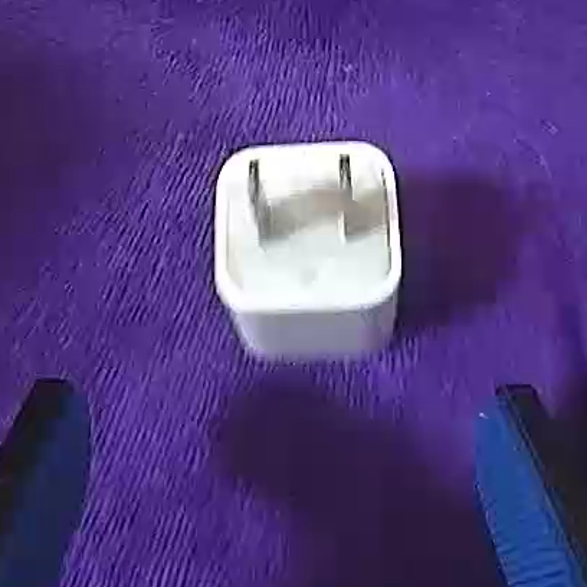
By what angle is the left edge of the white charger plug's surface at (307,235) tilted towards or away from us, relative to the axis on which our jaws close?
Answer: 7° away from us
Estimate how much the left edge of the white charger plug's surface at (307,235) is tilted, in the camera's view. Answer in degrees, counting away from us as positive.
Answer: 6
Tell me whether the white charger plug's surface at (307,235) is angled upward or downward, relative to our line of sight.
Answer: upward
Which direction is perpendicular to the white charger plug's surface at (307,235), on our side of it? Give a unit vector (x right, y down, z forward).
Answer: x=-0.11, y=-0.27, z=-0.96
